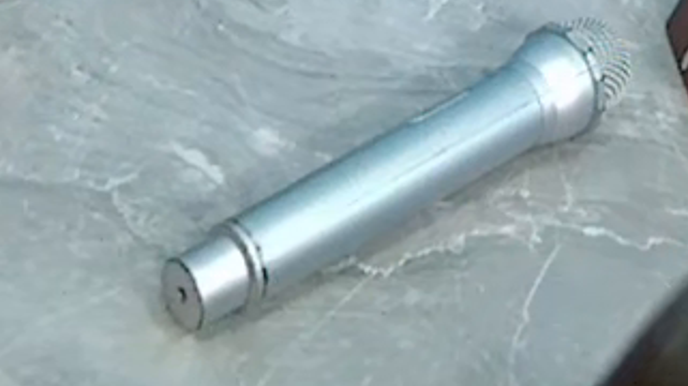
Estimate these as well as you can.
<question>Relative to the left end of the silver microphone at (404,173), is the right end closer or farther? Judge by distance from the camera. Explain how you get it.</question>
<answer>Ends: right (622,45); left (167,312)
Axis, left to right (right, down, forward): (0.75, -0.39, 0.53)
Result: Farther.</answer>
